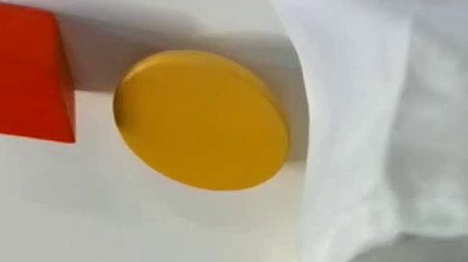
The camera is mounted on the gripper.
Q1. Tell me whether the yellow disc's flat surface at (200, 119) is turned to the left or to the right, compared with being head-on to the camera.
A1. to the left

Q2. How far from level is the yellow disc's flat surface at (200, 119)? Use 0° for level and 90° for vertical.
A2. 5 degrees

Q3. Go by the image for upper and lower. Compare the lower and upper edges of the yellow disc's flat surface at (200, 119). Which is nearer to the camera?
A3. the upper edge

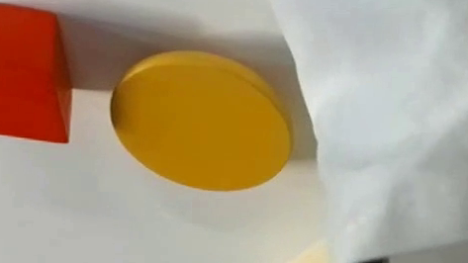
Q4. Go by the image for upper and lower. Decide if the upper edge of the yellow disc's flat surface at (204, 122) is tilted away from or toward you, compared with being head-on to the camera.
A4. toward me

